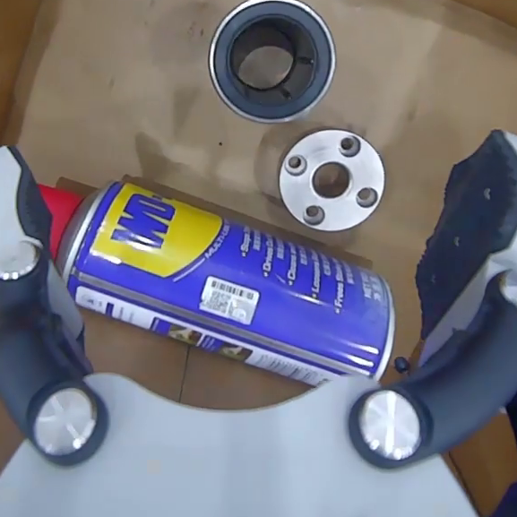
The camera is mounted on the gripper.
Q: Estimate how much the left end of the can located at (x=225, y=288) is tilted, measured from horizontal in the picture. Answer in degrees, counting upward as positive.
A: 20
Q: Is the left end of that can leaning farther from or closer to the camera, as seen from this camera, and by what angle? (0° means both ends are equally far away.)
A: closer to the camera by 9°
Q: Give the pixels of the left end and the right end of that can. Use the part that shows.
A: (x=66, y=229) and (x=391, y=347)
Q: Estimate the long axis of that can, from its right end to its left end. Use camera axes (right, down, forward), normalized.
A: x=-0.93, y=-0.33, z=-0.18
